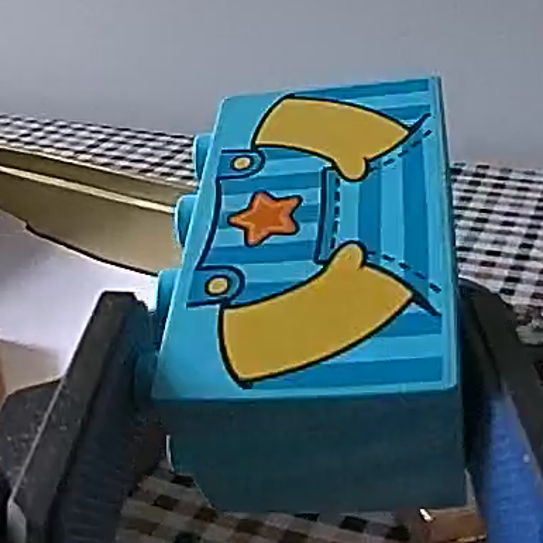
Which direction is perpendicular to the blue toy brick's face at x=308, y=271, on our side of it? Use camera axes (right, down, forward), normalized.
x=-0.18, y=-0.66, z=-0.73

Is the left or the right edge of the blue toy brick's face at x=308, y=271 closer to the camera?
The right edge.

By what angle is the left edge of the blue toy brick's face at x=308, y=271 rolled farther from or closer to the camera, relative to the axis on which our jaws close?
9° farther from the camera.

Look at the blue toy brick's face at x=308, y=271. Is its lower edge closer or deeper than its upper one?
Closer.

